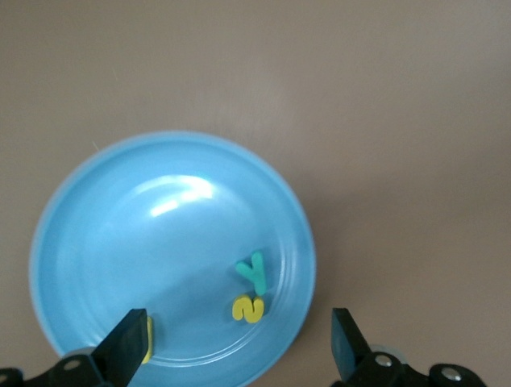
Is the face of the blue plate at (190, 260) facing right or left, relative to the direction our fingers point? right
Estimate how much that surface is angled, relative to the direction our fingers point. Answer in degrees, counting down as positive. -3
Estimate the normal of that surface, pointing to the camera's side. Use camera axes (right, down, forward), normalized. (0.12, 0.02, -0.99)
